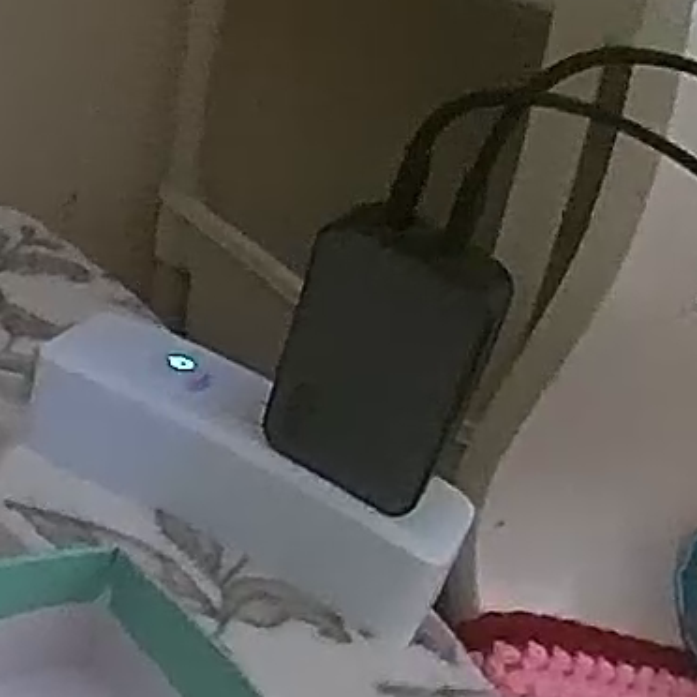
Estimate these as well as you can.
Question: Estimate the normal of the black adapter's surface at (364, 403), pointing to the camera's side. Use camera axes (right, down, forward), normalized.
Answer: [-0.26, 0.30, -0.92]

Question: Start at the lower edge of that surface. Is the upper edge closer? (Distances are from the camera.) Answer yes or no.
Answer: Yes

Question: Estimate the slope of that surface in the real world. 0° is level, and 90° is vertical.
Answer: 88°

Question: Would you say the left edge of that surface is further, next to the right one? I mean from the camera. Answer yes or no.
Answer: Yes

